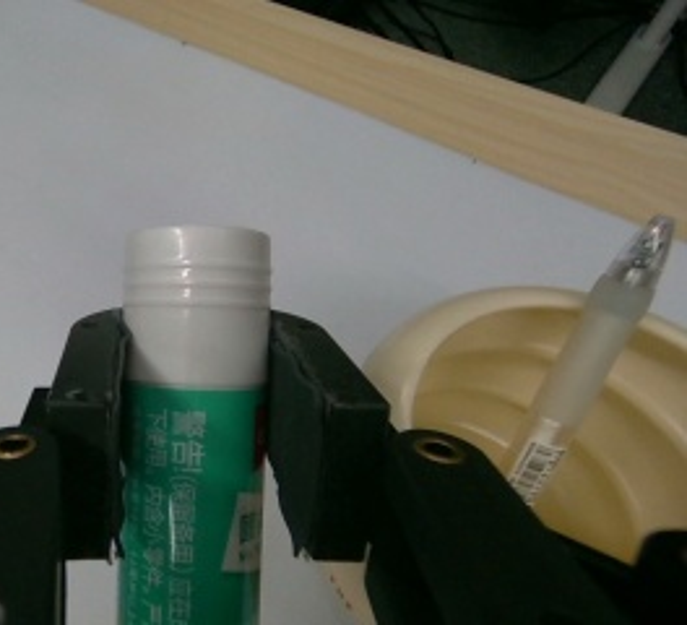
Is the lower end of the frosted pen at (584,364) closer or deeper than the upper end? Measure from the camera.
deeper
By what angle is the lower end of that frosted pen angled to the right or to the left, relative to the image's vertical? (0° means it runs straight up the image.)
left by 29°
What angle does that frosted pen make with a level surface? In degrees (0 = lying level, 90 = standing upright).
46°
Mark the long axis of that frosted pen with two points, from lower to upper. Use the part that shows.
(512,494) and (666,218)
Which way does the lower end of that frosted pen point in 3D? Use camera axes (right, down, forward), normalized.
x=-0.32, y=0.91, z=0.24
